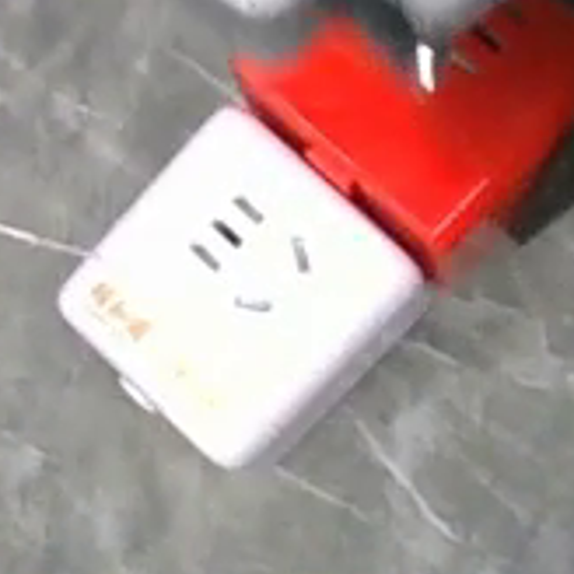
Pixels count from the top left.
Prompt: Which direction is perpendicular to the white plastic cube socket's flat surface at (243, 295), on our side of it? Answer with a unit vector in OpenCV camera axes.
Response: x=-0.08, y=-0.16, z=-0.98

